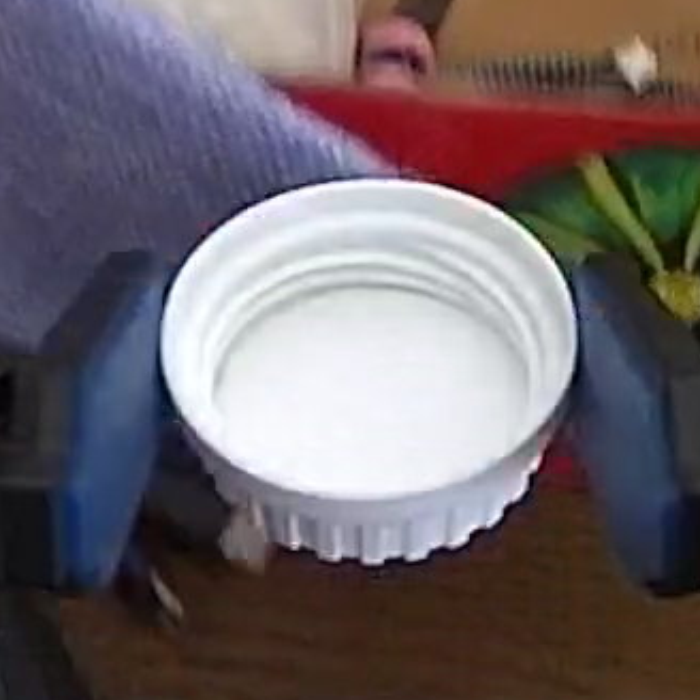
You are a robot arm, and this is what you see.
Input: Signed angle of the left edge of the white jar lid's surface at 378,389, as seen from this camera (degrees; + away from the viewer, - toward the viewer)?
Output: 4
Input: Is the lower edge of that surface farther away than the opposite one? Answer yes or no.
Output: no
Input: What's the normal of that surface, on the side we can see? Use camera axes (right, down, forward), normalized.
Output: [-0.07, -0.64, -0.76]
